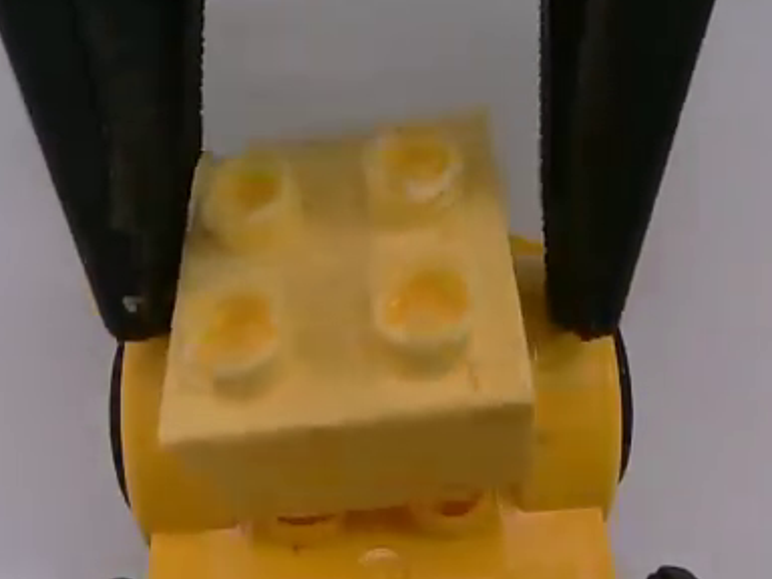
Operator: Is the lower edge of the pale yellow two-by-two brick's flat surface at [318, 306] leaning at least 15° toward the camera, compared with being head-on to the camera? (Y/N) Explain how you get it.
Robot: Normal (right, down, forward): x=-0.13, y=-0.53, z=-0.84
Result: Y
